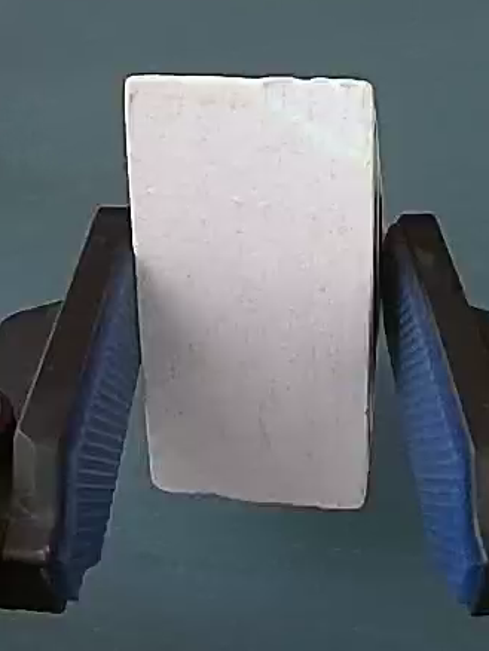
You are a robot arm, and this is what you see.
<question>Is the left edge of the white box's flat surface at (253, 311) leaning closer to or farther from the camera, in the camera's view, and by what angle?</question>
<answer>farther by 12°</answer>
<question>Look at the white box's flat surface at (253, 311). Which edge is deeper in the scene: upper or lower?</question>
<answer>lower</answer>
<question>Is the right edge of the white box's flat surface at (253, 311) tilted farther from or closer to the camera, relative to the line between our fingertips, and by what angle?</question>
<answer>closer by 11°</answer>
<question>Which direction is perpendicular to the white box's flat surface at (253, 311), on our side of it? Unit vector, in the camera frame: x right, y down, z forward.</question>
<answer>[-0.21, 0.39, -0.90]</answer>
